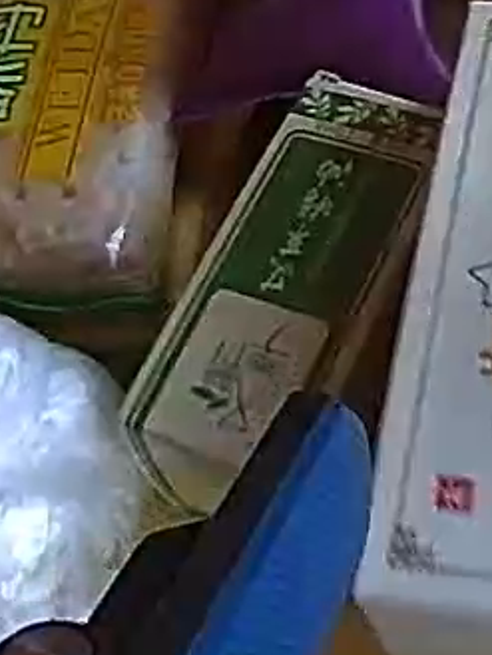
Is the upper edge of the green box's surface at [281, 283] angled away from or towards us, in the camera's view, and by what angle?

away by 33 deg

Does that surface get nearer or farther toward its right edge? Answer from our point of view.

nearer

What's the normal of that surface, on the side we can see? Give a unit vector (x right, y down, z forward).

x=-0.26, y=-0.50, z=-0.83

